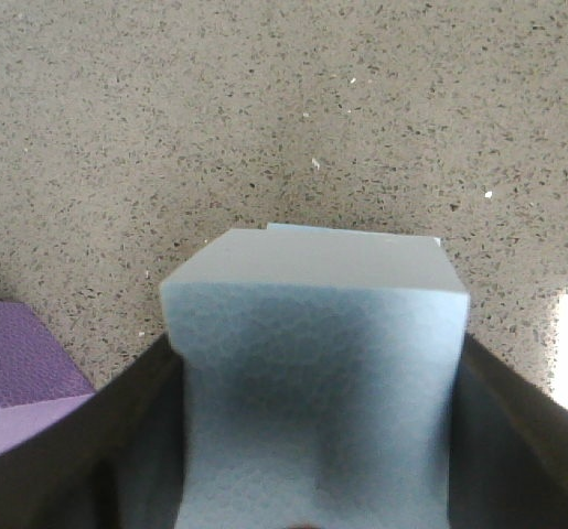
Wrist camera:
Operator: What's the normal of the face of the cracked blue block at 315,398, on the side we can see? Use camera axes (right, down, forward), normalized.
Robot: [-0.09, 0.23, -0.97]
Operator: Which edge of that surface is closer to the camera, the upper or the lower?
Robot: upper
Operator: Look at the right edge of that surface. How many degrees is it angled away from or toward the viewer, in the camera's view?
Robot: toward by 2 degrees
